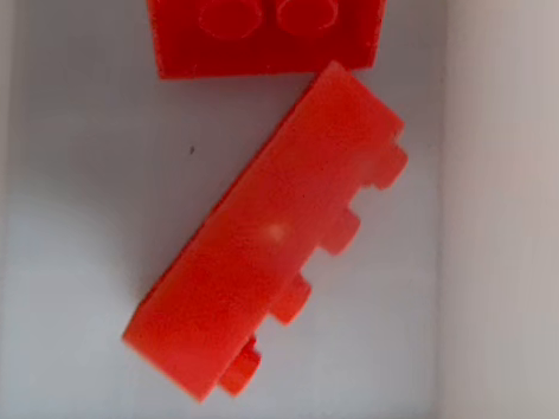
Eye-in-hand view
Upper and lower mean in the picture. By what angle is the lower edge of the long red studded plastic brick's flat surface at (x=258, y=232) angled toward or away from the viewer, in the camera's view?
Away by 3 degrees
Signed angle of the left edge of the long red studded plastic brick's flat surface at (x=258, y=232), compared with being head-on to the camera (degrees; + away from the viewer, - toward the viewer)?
-1
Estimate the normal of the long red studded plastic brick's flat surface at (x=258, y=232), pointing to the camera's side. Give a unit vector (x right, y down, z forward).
x=0.03, y=0.03, z=-1.00
